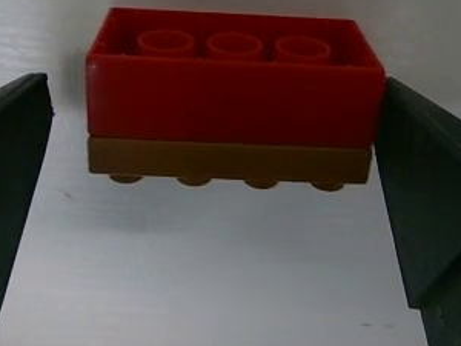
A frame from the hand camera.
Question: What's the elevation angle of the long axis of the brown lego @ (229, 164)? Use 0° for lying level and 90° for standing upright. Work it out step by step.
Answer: Ends: right (371, 170); left (88, 157)
Axis, left to right (right, down, forward): [1.00, 0.04, 0.06]
Up: [0.02, 0.57, -0.82]
Result: 1 degree

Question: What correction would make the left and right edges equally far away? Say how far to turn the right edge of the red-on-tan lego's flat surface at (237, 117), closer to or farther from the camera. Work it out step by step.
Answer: Normal (right, down, forward): [0.02, 0.56, -0.83]
Result: turn it 2 degrees closer to the camera

